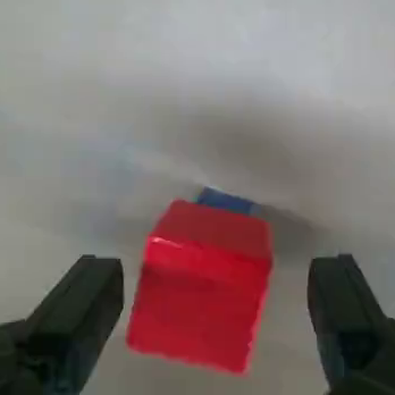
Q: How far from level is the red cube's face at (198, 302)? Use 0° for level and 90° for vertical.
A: 1°
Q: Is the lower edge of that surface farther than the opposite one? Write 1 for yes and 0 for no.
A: 1
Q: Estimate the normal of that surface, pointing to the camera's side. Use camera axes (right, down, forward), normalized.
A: (-0.12, 0.25, -0.96)
